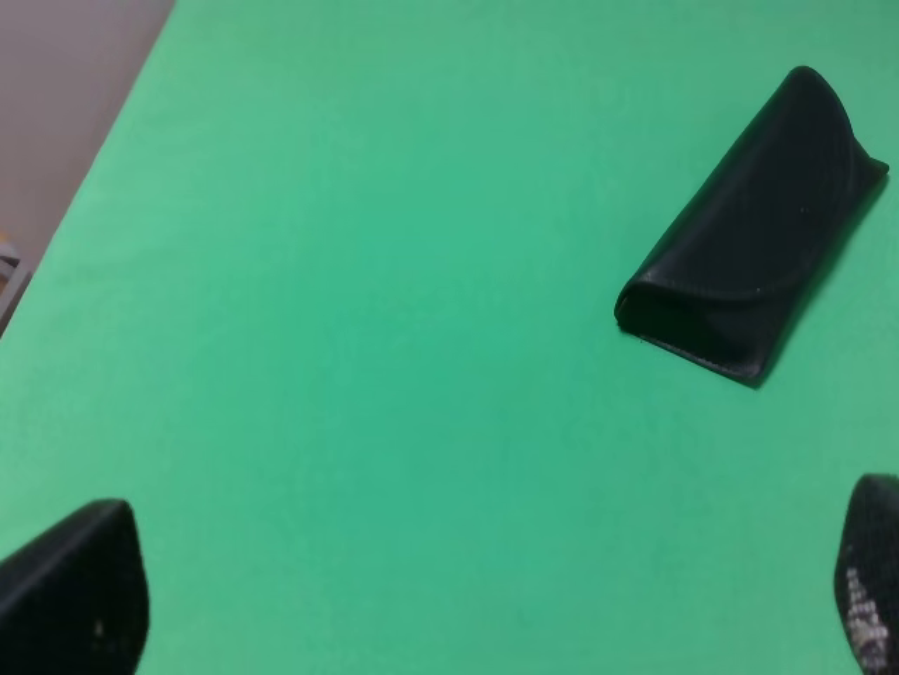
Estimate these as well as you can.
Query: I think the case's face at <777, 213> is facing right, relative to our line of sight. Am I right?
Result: yes
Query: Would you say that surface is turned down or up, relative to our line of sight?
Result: up
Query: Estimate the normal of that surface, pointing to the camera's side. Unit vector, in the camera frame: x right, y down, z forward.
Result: (0.13, -0.29, -0.95)
